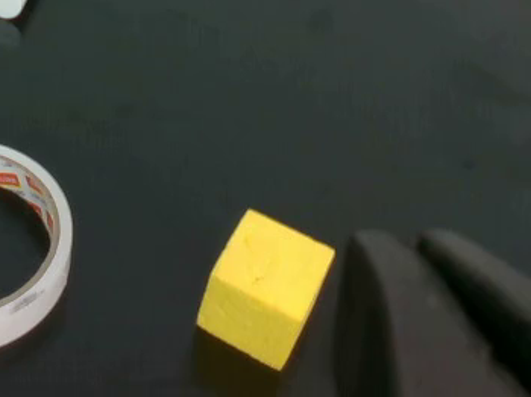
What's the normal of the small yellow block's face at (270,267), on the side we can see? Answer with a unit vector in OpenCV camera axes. x=0.18, y=-0.69, z=-0.70
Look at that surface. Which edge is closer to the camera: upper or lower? lower
